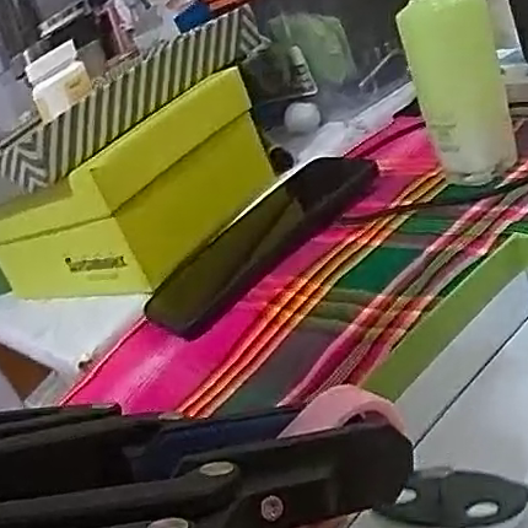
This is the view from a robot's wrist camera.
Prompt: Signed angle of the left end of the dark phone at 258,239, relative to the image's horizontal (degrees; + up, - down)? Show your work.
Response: Ends: left 155,329; right 368,155
Result: -39

